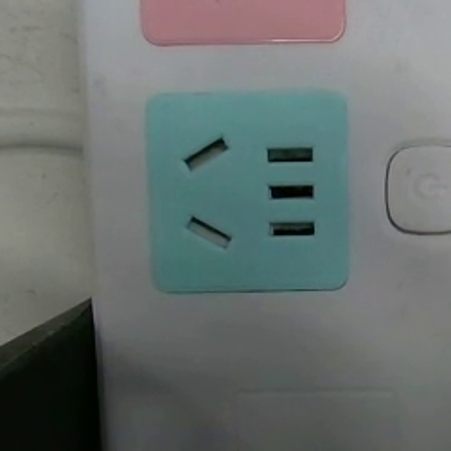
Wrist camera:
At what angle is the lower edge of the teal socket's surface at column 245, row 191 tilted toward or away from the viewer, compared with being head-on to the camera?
3° away from the viewer

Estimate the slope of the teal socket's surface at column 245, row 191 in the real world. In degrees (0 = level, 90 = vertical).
3°

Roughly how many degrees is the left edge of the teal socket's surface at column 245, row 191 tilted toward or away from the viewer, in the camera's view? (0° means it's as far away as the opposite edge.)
7° away from the viewer

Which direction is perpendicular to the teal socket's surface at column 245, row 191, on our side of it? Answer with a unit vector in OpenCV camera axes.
x=-0.15, y=0.10, z=-0.98

